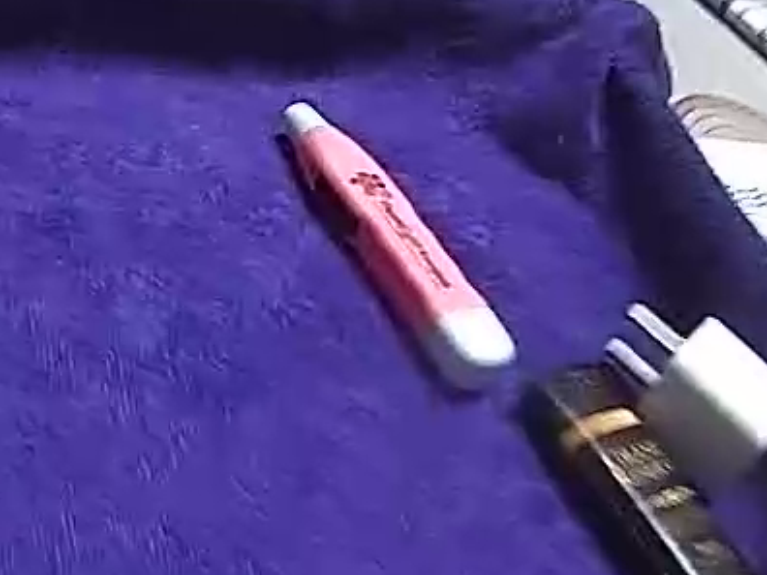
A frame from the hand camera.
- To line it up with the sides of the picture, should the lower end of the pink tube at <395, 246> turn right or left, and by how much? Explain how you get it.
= Ends: lower <497, 388>; upper <288, 107>
Result: Turn it 37 degrees left.
